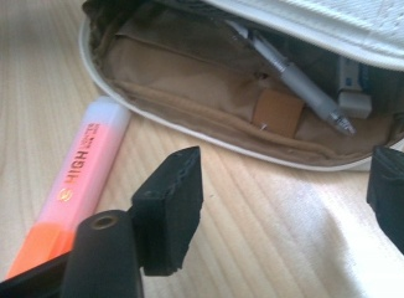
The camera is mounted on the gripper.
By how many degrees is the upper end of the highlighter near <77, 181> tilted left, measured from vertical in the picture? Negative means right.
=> -26
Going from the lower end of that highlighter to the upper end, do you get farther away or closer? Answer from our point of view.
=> farther away
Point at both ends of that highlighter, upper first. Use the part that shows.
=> <115, 100> and <30, 279>
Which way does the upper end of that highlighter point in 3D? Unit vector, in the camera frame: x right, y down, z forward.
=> (0.25, -0.89, 0.38)
